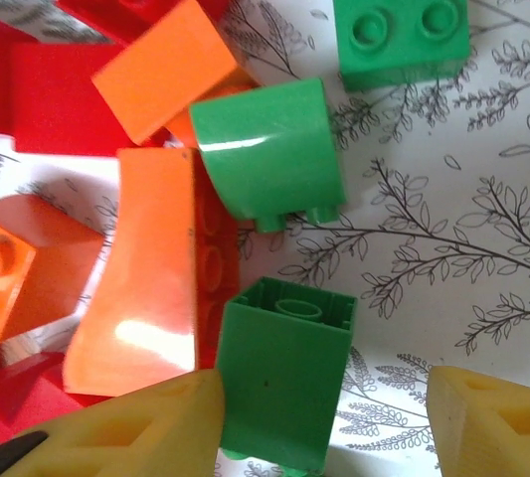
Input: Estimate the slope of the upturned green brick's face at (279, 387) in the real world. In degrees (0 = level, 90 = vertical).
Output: 3°
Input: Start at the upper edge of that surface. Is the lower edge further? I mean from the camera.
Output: yes
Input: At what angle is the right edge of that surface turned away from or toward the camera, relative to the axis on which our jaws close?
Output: 6° toward the camera
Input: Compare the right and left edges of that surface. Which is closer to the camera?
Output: the right edge
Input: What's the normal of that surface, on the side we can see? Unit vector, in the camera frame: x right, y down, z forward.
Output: (-0.24, 0.08, -0.97)
